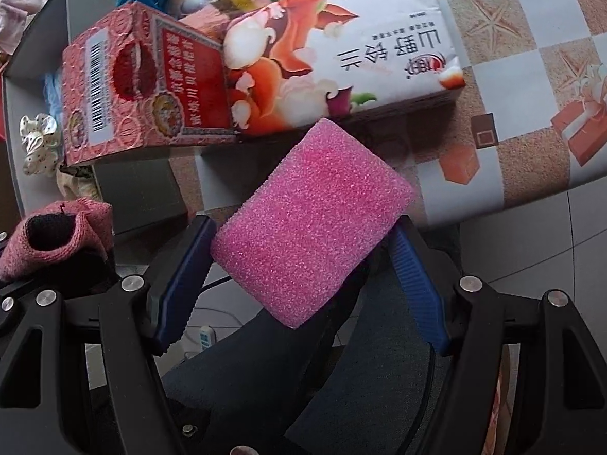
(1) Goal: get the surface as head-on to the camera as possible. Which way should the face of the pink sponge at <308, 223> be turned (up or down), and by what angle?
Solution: turn it down by 2 degrees
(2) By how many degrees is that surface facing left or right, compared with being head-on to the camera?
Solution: left by 8 degrees
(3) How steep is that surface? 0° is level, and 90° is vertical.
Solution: 19 degrees
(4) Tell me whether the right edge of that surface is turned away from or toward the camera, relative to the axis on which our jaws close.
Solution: toward
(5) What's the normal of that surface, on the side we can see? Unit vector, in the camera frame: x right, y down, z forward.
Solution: (-0.15, -0.02, -0.99)
